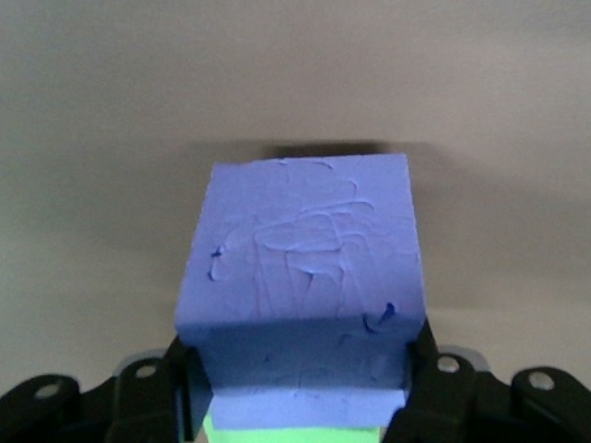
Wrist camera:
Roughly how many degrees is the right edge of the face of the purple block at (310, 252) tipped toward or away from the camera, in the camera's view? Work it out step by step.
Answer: Normal (right, down, forward): [-0.11, -0.64, -0.76]
Result: 7° toward
